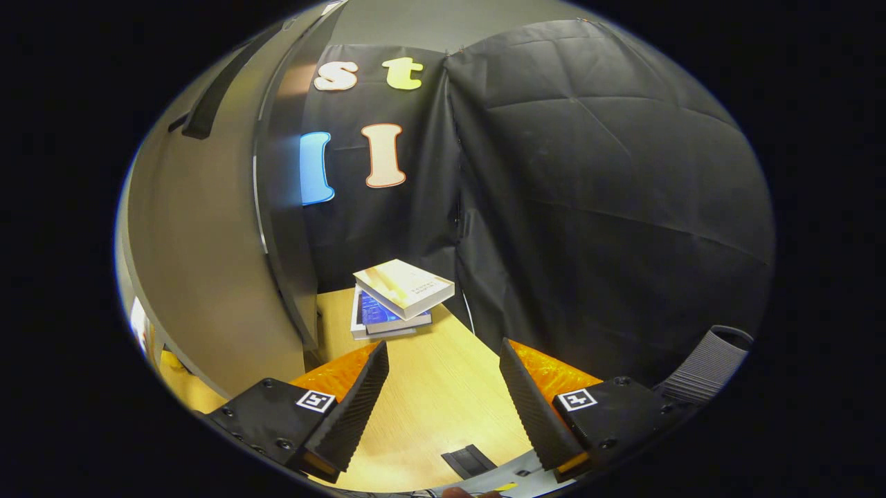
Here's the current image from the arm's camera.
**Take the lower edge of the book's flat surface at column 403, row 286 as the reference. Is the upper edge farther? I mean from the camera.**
Yep

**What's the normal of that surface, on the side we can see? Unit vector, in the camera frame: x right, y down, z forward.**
x=-0.05, y=-0.92, z=-0.40

